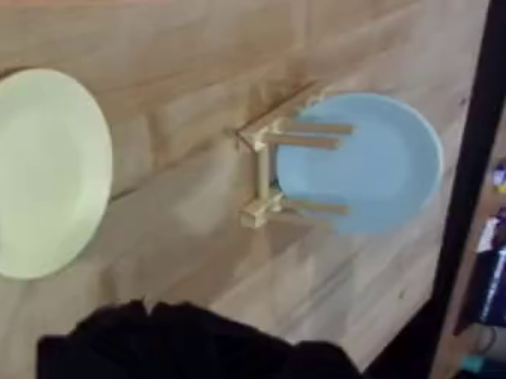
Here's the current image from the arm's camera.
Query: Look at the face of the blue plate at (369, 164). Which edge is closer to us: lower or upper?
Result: upper
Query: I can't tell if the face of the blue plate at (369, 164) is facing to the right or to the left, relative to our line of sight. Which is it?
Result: left
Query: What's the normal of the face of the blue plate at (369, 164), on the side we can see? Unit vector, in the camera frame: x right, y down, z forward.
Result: x=-0.36, y=0.39, z=-0.85
